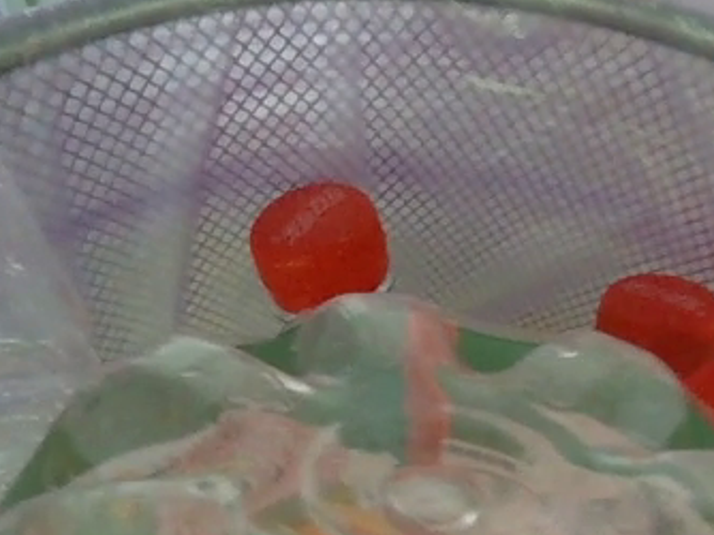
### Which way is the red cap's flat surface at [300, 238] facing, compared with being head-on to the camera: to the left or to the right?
Right.

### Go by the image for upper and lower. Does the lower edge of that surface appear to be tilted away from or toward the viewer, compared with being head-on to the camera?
Away.

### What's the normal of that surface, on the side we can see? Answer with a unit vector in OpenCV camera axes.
(0.25, 0.55, -0.79)

